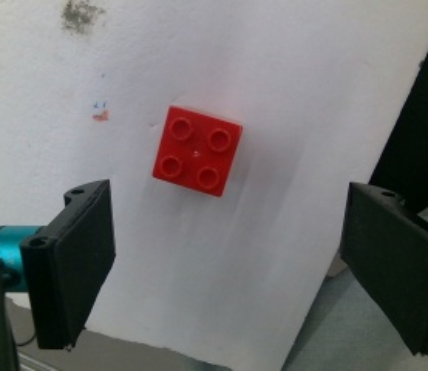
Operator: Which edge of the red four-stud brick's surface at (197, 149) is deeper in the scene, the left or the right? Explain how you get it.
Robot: Normal (right, down, forward): x=-0.09, y=0.18, z=-0.98
Result: left
